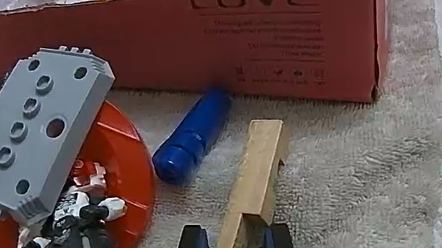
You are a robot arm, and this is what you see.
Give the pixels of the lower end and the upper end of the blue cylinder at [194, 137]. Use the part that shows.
[164, 182] and [226, 92]
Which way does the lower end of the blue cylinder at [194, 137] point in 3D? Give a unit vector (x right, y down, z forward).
[-0.40, 0.61, -0.68]
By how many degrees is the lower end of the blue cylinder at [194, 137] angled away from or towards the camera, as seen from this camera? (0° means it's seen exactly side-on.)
40 deg towards the camera
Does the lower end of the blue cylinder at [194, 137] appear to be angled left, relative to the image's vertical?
Yep
